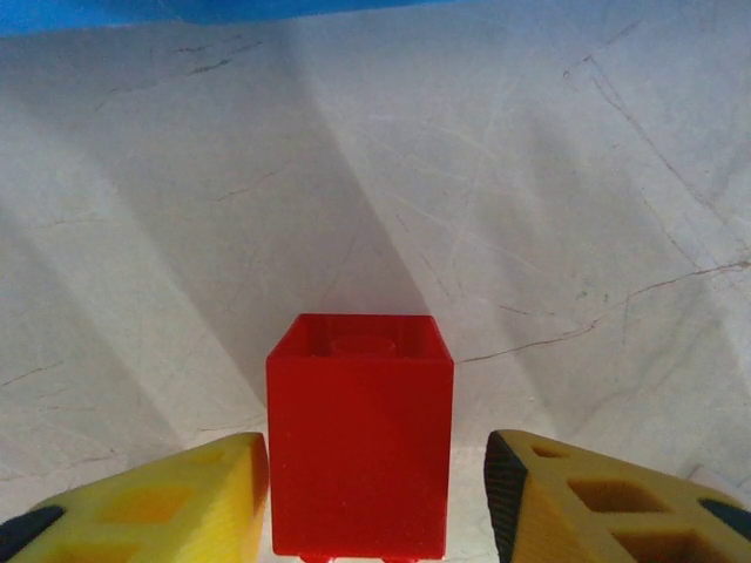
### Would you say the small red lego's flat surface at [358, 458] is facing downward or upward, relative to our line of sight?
down

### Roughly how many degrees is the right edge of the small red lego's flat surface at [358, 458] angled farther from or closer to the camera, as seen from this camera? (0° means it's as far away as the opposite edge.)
4° closer

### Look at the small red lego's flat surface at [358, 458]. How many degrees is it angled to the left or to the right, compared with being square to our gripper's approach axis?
1° left

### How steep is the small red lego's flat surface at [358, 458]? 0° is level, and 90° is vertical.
1°

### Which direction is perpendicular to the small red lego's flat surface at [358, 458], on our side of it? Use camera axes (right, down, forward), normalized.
(-0.02, 0.15, -0.99)

